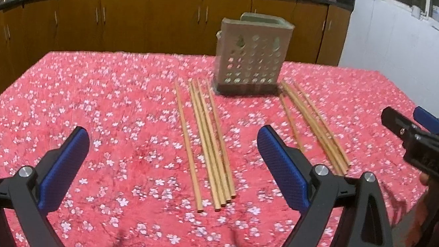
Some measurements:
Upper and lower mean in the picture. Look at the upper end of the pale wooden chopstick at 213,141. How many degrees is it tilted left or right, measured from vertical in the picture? 14° left
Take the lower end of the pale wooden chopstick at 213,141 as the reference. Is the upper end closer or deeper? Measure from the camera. Deeper
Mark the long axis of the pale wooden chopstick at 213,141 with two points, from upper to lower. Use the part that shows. 197,80 and 227,202
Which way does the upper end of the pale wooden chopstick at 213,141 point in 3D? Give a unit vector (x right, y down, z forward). x=-0.22, y=-0.67, z=0.71
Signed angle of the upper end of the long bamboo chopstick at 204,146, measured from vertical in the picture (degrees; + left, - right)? 13
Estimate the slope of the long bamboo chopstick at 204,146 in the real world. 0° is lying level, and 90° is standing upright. 1°
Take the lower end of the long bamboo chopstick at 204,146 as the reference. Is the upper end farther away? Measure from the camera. Yes
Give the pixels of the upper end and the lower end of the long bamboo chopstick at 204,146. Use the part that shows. 189,81 and 218,210
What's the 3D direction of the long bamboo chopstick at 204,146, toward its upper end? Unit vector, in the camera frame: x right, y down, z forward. x=-0.24, y=-0.67, z=0.71
